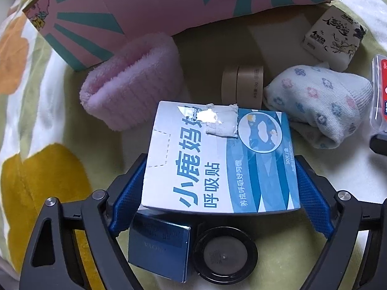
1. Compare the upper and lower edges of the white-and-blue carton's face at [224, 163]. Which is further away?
upper
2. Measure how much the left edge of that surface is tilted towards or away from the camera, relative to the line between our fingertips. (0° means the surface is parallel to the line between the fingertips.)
towards by 7°
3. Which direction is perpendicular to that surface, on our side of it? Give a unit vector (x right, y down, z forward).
x=0.01, y=-0.39, z=-0.92
